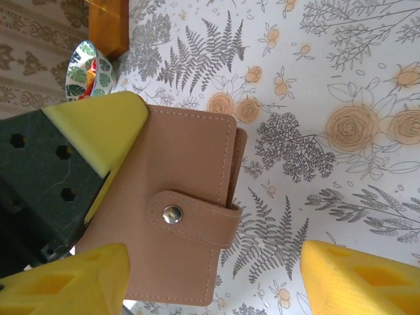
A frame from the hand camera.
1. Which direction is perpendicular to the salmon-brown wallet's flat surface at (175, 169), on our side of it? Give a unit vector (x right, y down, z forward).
x=0.01, y=0.11, z=-0.99
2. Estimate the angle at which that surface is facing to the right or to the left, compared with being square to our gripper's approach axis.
1° to the right
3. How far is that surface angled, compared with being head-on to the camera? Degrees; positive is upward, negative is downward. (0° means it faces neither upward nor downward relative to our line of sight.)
-9
